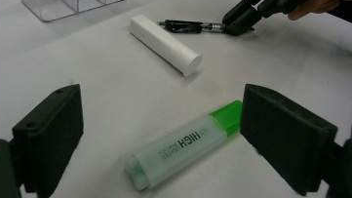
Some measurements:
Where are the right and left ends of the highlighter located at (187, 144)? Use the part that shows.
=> (245, 108) and (129, 179)
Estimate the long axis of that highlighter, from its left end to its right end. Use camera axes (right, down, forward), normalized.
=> (0.75, -0.34, 0.57)
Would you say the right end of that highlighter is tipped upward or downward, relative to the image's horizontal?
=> Up
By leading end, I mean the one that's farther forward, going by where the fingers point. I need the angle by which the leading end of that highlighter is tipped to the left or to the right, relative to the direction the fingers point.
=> 56° right
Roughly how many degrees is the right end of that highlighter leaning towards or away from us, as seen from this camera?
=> 35° away
